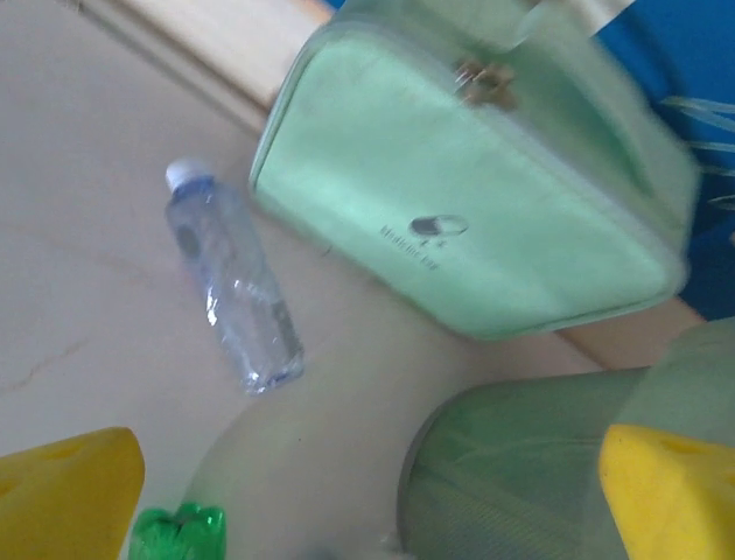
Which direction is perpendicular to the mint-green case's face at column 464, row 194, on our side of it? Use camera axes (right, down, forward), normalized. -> [-0.40, 0.83, -0.39]
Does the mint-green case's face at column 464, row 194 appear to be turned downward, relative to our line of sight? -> yep
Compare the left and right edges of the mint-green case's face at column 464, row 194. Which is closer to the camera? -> right
